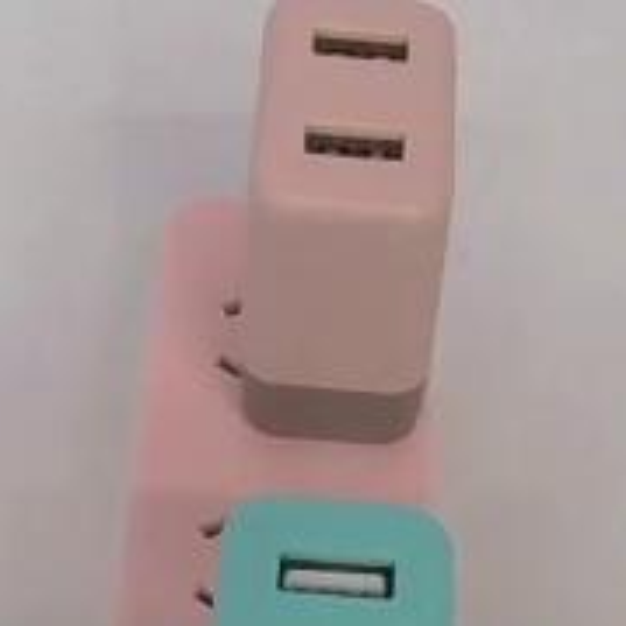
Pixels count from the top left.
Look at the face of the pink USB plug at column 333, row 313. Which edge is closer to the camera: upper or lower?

upper

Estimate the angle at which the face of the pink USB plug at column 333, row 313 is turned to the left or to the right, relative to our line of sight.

3° left

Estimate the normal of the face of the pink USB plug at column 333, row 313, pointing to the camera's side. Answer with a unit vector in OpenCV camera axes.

(-0.06, 0.55, -0.83)

